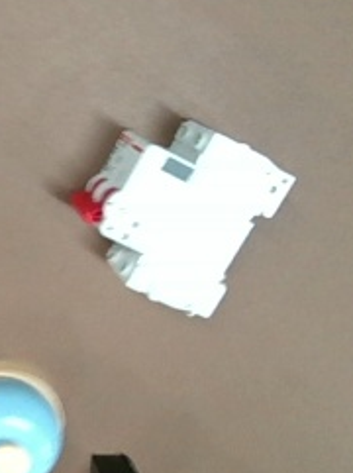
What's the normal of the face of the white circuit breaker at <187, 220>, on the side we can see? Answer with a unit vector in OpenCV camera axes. [0.33, 0.31, -0.89]
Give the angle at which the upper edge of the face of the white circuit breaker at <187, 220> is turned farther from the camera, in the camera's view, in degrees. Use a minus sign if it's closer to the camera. -18
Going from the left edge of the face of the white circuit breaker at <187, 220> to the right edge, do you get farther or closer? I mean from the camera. Farther.
